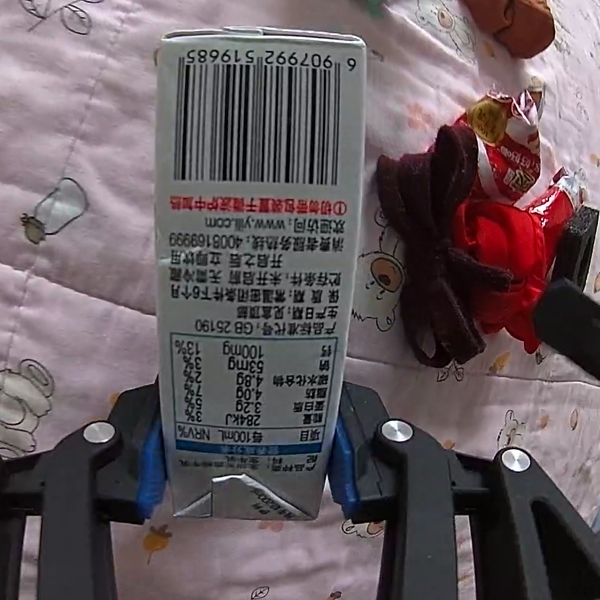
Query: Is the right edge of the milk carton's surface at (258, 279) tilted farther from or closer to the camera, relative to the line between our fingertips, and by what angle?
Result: 1° closer to the camera
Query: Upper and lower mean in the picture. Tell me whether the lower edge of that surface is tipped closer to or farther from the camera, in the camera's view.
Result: farther from the camera
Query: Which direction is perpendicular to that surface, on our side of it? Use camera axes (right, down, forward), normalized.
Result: (0.12, 0.30, -0.95)
